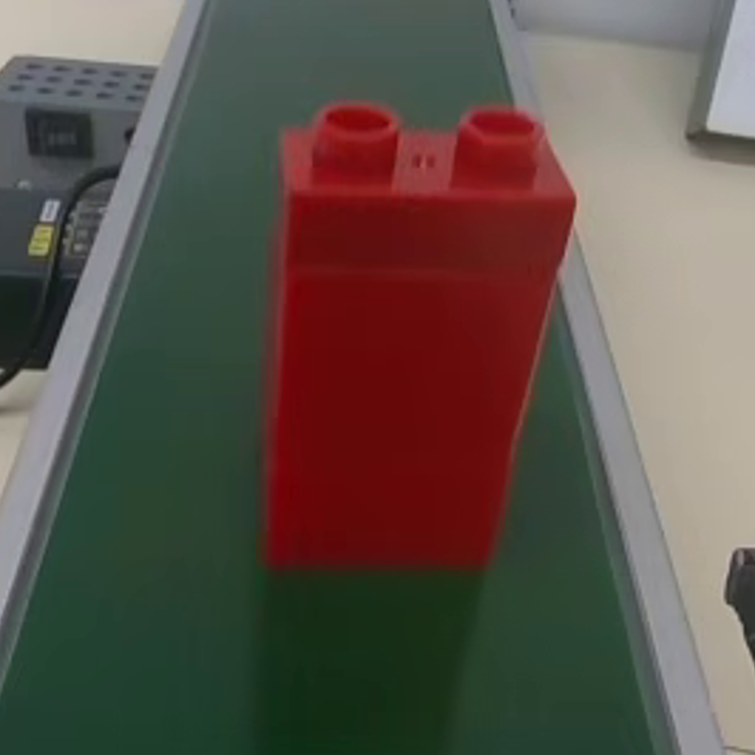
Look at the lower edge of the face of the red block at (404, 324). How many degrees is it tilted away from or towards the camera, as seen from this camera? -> Away from the camera by 28°
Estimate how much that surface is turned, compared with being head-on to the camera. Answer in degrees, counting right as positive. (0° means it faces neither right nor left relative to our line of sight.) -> 7
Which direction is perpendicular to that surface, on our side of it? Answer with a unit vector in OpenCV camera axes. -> (0.08, 0.51, -0.86)
